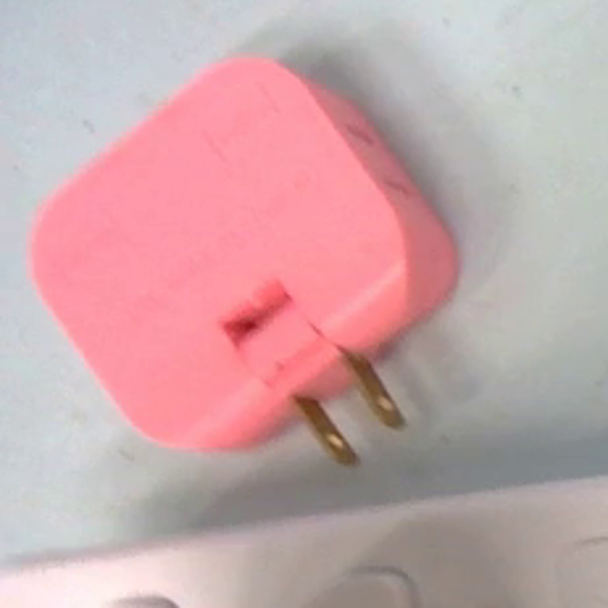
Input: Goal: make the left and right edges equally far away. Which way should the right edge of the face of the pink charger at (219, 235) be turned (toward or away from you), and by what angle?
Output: turn it away from me by 41°
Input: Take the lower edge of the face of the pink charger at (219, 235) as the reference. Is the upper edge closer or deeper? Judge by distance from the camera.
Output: deeper
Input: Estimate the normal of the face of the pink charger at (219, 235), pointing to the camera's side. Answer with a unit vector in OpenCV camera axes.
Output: (-0.62, -0.15, -0.77)
